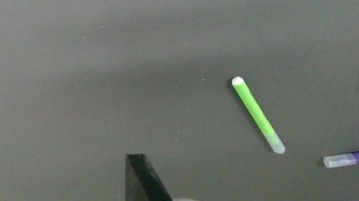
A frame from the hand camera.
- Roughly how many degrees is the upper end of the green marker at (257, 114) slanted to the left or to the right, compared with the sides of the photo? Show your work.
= Ends: upper (235, 78); lower (282, 153)
Result: Left by 32 degrees.
